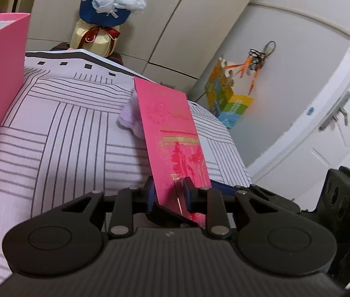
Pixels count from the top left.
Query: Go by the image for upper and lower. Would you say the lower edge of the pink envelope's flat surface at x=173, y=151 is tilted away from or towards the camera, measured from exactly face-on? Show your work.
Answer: Normal (right, down, forward): x=0.63, y=-0.30, z=-0.72
Result: Towards
